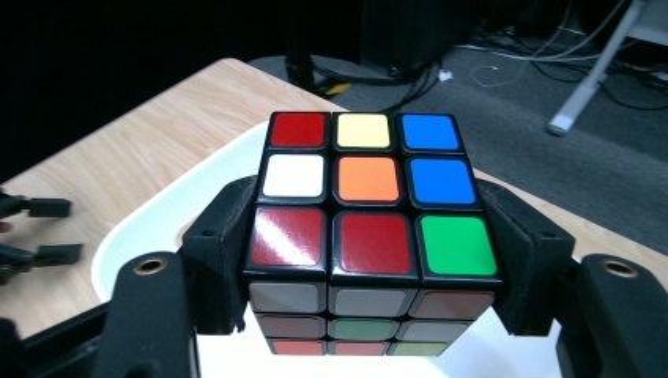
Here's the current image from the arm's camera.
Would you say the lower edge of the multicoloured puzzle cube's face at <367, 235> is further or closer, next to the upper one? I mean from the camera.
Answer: Closer
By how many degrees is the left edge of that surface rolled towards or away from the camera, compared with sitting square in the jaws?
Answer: 1° towards
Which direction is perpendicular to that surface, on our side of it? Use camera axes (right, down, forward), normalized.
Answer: (0.02, -0.60, -0.80)
